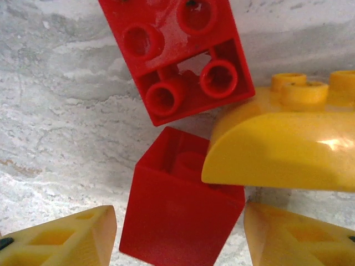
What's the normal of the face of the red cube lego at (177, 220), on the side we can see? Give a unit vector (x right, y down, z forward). [-0.22, 0.34, -0.91]
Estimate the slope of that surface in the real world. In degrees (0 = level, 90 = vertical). 2°
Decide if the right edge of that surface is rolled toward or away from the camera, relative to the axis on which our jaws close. Toward
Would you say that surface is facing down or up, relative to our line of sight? Down
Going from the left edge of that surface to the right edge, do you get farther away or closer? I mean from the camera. Closer
